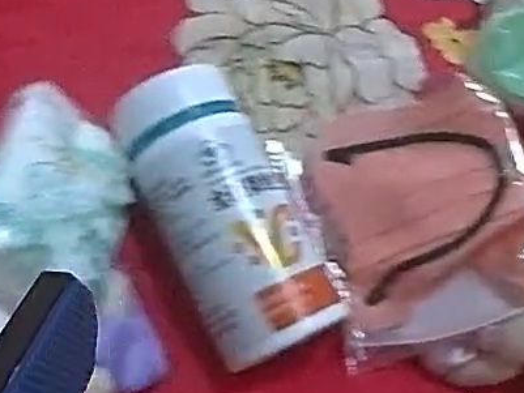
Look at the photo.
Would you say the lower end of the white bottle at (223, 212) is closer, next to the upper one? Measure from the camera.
yes

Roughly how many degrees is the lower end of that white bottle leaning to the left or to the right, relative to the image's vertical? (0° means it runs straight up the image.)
28° right

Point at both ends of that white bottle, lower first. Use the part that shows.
(295, 346) and (154, 76)

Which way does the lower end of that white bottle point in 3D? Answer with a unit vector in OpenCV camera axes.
x=0.46, y=0.87, z=-0.19

